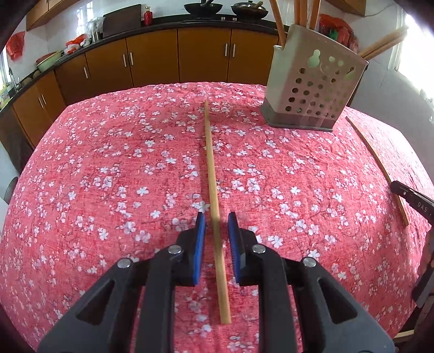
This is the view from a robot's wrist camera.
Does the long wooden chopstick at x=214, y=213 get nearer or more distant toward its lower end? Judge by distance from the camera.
Nearer
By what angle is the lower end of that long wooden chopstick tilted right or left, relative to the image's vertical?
Right by 5°
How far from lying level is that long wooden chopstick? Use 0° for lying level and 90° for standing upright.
0°
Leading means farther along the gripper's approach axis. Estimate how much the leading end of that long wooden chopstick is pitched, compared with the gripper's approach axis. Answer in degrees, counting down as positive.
-38
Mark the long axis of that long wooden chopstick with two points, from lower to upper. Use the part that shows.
x=225, y=324 and x=205, y=99
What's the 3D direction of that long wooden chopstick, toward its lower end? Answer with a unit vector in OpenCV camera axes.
[0.09, 0.80, -0.59]
